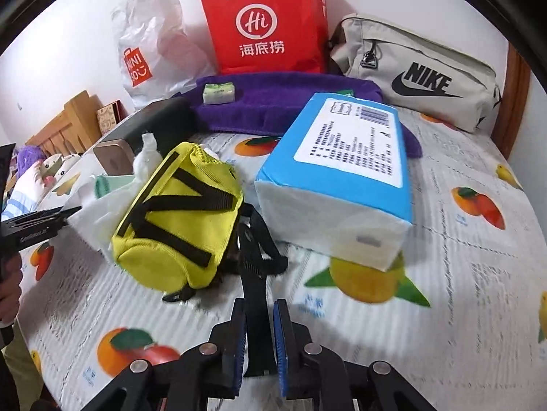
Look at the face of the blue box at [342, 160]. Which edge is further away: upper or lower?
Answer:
The upper edge.
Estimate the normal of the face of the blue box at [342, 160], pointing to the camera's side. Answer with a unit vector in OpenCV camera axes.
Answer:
[-0.08, -0.67, -0.74]
